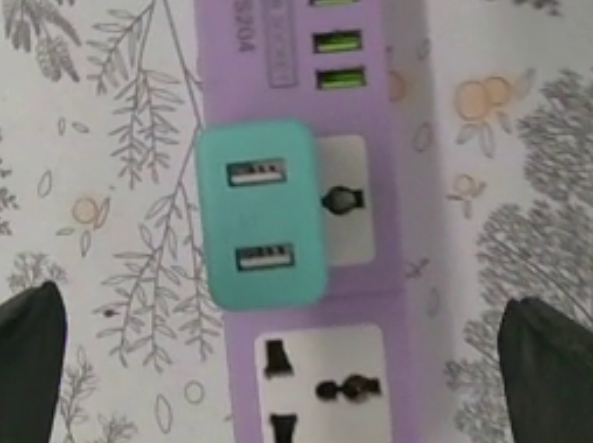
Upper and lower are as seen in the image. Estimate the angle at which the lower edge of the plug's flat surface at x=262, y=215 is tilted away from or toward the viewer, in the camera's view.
2° away from the viewer
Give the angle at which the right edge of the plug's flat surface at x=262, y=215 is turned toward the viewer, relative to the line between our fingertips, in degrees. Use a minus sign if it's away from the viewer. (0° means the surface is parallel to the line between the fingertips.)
-1
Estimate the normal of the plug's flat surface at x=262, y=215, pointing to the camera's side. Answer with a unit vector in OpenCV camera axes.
[0.03, 0.04, -1.00]
